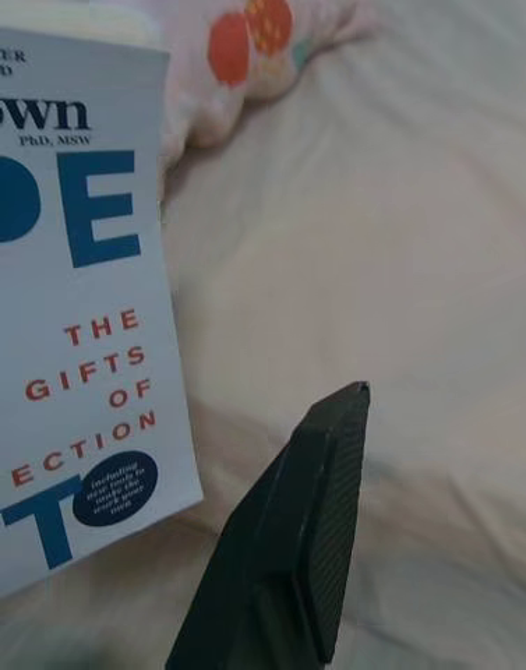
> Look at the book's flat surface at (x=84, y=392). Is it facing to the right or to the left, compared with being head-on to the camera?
right
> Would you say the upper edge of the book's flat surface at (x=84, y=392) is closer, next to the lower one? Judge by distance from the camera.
yes
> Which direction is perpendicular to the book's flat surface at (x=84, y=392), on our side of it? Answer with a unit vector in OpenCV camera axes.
[0.61, 0.33, -0.72]
